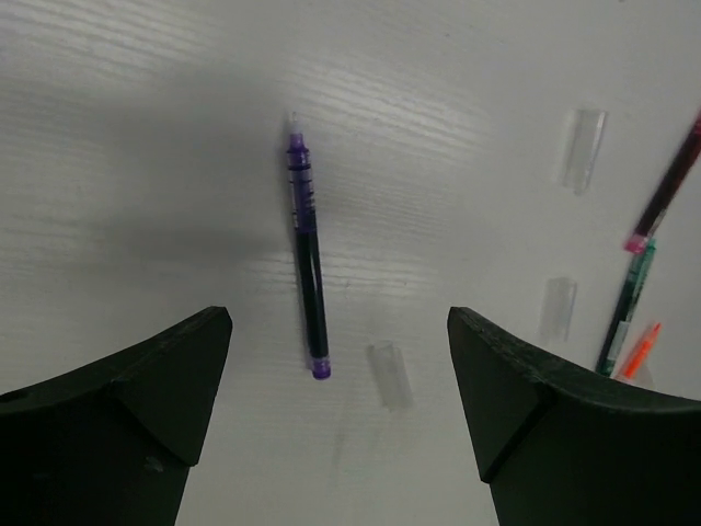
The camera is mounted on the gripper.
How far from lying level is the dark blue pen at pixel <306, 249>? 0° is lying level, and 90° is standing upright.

2°

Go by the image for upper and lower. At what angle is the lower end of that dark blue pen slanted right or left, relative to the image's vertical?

Right by 6°

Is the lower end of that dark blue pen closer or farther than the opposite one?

Farther

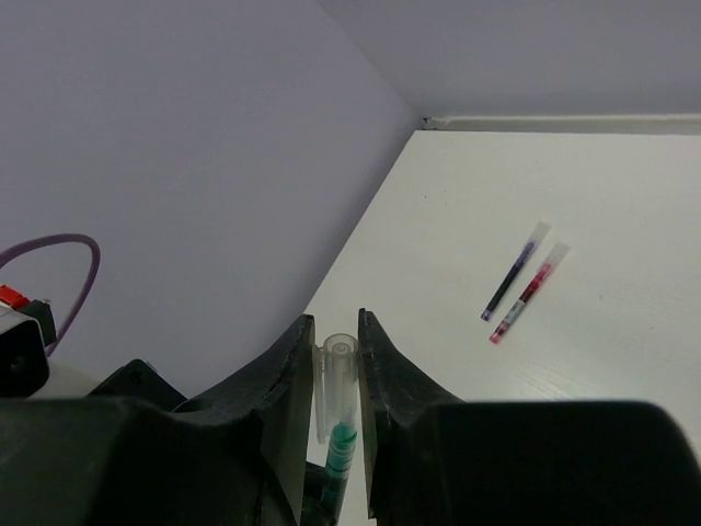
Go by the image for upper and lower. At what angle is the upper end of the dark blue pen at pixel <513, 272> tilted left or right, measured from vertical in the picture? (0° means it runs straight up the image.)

Right by 33°

